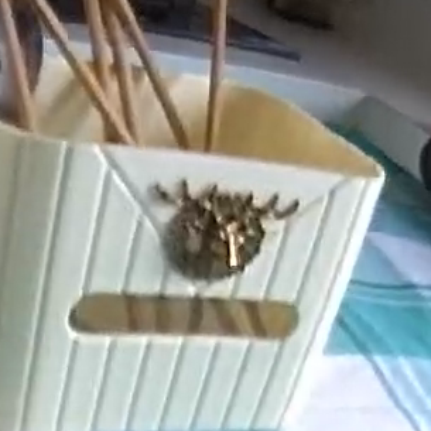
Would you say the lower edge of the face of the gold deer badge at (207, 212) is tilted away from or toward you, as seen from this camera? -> Away.
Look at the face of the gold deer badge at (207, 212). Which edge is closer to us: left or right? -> The left edge.
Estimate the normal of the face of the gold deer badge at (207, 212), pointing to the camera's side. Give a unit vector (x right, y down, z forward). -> [0.38, 0.41, -0.83]
